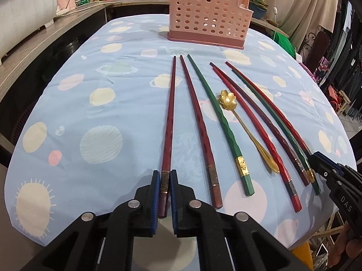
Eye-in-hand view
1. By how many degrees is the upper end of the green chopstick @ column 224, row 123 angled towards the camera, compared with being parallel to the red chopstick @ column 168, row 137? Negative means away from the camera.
6
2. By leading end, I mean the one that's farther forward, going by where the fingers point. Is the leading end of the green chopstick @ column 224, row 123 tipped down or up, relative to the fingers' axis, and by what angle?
42° up
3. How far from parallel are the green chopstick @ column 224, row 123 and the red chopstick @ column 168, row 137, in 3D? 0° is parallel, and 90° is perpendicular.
14°
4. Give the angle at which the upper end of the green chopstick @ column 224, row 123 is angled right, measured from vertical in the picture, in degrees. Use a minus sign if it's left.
-24
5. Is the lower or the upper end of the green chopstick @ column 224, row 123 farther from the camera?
Upper
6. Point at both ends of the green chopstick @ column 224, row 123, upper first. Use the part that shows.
column 187, row 54 and column 250, row 195
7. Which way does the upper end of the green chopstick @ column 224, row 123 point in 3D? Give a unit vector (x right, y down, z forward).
[-0.21, -0.83, 0.51]
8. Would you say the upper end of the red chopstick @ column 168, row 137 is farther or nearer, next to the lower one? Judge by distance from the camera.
Farther
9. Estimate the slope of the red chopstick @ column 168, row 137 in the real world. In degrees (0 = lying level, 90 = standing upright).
0°
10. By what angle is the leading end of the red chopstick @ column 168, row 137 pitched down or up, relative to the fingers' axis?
42° up
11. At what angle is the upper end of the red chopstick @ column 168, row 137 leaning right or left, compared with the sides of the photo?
5° right
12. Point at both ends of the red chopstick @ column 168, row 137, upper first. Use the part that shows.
column 174, row 56 and column 161, row 218
